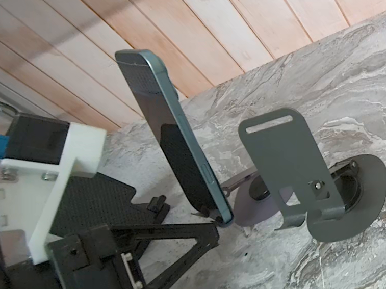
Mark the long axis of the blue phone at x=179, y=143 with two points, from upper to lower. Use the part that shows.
x=131, y=48 and x=221, y=227
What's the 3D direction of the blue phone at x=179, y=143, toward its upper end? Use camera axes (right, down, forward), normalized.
x=-0.38, y=-0.89, z=-0.25
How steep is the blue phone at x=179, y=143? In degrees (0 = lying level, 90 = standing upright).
64 degrees
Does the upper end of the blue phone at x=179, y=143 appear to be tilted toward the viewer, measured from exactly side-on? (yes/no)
yes
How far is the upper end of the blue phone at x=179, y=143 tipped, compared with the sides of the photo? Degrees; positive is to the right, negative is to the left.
-27
